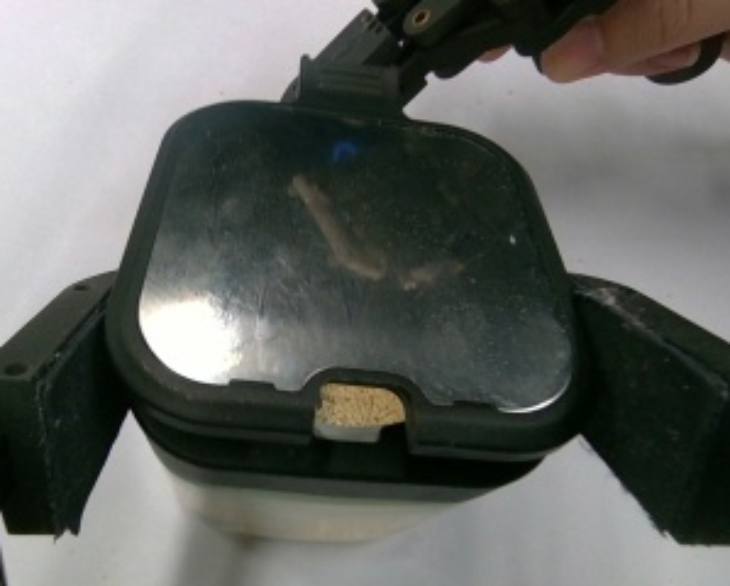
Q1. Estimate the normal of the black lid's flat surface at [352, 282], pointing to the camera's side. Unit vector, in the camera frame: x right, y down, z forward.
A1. (0.22, -0.51, -0.83)

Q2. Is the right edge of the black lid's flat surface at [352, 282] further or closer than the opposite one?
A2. Further

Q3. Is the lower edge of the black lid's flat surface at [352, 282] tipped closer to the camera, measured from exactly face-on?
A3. Yes

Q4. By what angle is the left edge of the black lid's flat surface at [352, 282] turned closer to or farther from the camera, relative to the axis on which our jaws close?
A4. 5 degrees closer

